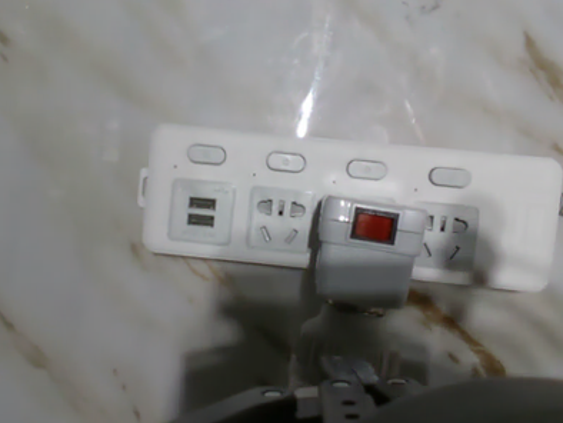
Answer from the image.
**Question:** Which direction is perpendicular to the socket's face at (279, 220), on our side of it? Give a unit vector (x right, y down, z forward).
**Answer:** (0.04, 0.05, -1.00)

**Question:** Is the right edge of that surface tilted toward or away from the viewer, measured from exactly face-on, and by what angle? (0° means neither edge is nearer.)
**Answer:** 2° away

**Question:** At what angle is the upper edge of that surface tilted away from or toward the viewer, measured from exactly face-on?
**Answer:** 4° toward

